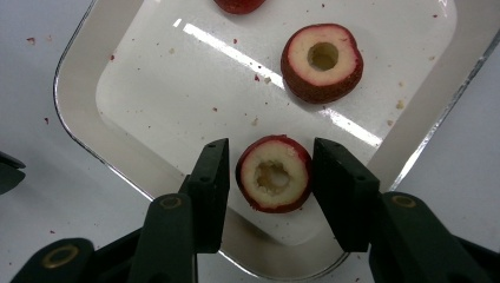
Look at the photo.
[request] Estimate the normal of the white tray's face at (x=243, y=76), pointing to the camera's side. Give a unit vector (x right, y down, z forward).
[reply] (-0.18, -0.03, -0.98)
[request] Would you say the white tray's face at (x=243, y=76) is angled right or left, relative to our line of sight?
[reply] Left.
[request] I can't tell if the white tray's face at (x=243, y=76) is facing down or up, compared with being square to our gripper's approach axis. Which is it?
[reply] Up.
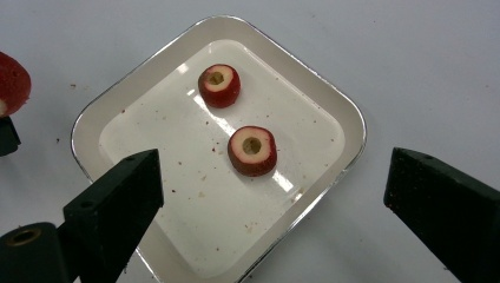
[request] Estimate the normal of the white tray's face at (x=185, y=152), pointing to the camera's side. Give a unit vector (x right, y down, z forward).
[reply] (-0.09, -0.36, -0.93)
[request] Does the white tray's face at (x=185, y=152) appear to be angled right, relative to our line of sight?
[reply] No.
